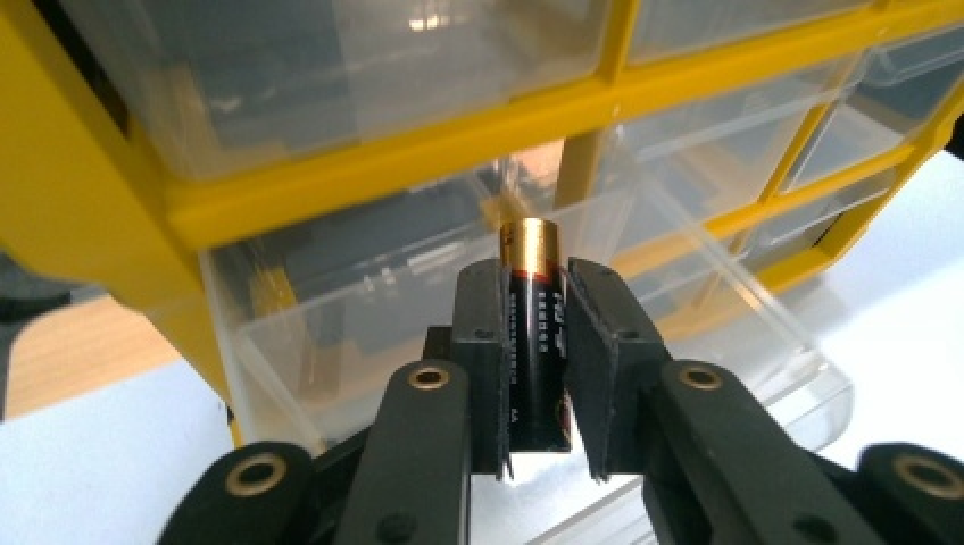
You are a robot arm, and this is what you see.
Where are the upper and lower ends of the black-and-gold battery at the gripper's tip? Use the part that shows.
column 530, row 218 and column 542, row 450
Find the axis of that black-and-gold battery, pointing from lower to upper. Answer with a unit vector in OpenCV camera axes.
(-0.01, -0.92, 0.38)
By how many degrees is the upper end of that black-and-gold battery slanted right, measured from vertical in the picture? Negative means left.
-3
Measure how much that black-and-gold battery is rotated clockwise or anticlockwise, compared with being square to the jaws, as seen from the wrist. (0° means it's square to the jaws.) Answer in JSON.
{"direction": "anticlockwise", "degrees": 1}
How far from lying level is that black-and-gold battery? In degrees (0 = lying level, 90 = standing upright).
17°.
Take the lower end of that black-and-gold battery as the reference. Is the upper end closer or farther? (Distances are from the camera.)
Farther.
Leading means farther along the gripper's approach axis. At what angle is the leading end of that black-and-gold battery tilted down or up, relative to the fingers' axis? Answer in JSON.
{"direction": "up", "degrees": 50}
